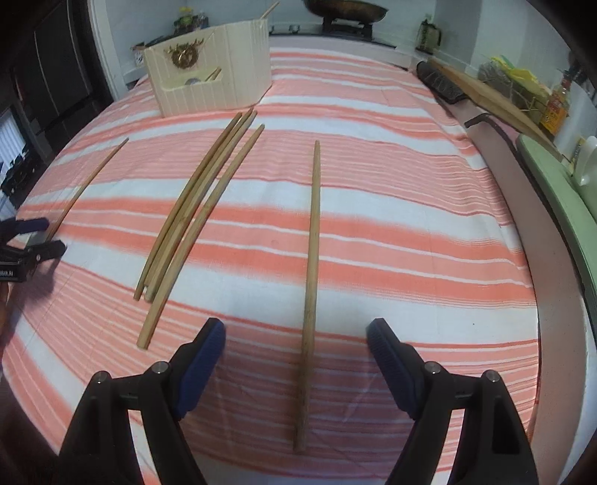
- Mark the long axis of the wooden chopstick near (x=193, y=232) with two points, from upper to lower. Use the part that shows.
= (x=264, y=125) and (x=142, y=348)
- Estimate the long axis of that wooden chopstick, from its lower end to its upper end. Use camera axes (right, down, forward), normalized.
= [0.25, -0.81, 0.53]
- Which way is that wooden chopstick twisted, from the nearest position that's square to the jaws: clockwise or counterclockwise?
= Clockwise
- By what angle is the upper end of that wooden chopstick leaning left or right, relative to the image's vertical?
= 29° right
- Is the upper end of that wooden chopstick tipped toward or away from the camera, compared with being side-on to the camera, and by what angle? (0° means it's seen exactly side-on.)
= 33° away from the camera
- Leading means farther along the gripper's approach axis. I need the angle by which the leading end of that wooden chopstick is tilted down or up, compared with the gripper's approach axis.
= 46° up
